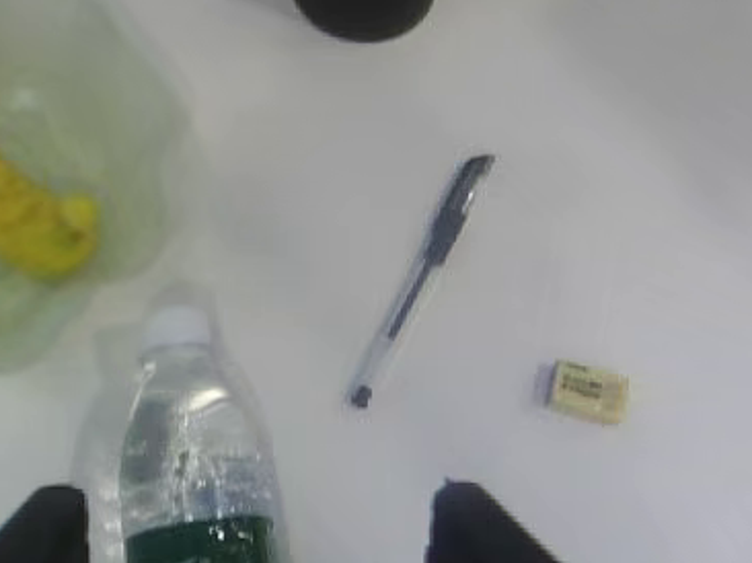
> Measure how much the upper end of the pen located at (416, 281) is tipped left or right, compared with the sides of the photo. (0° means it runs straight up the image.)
28° right.
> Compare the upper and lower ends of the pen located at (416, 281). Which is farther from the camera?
The upper end.
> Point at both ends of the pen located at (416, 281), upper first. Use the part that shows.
(484, 153) and (351, 405)
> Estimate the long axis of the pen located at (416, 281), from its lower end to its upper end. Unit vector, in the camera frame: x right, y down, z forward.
(0.44, -0.82, 0.38)
